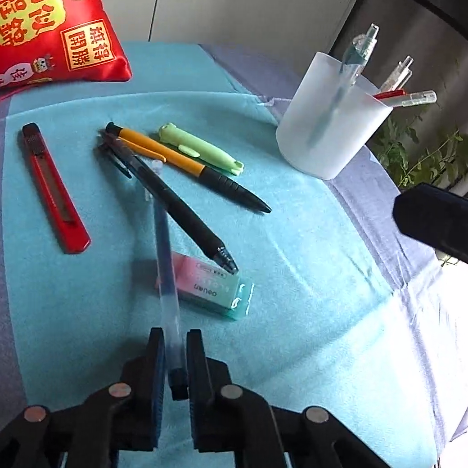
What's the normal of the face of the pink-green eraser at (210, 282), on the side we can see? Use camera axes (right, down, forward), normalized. (0.32, -0.51, -0.80)
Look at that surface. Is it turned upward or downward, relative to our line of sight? Upward
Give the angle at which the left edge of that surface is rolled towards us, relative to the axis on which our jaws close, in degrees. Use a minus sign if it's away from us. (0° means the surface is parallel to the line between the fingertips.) 8
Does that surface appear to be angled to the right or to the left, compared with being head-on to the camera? To the right
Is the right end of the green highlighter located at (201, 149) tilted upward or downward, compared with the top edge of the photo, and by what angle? Downward by 26°
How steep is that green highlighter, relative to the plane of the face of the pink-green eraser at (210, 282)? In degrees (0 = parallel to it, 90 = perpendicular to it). 2°
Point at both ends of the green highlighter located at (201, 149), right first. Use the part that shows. (243, 171) and (158, 130)
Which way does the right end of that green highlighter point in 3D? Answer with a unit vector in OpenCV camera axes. (0.87, 0.49, 0.08)
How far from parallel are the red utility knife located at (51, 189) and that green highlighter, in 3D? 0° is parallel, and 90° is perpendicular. 30°
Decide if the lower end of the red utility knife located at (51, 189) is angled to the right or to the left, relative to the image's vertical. To the right
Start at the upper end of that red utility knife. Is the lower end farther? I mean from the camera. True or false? False
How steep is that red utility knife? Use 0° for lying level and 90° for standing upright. 3°
